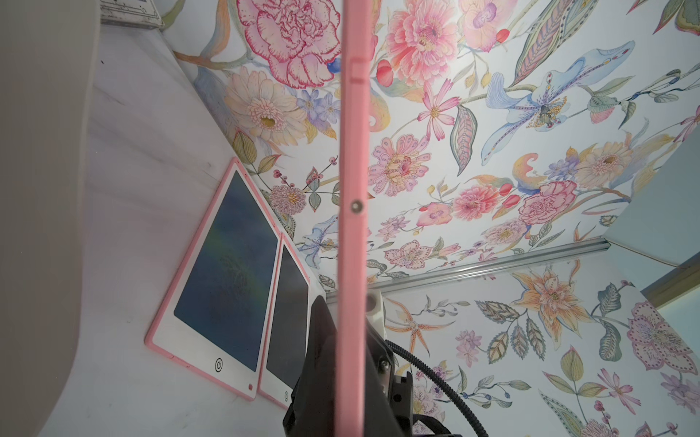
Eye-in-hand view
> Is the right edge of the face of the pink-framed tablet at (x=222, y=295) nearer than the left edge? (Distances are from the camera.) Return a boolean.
False
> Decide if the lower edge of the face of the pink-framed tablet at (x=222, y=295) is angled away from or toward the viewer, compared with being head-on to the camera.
Toward the viewer
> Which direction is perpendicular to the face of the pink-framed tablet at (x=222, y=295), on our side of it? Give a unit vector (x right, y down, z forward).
(0.97, -0.21, -0.09)
